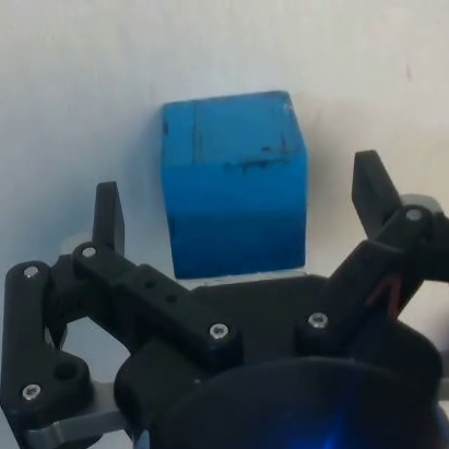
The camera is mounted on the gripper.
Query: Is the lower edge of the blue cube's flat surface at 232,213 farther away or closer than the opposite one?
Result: Farther away.
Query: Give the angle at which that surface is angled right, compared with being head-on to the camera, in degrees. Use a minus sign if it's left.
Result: 3
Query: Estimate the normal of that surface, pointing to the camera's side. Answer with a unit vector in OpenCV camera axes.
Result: [0.04, 0.55, -0.83]
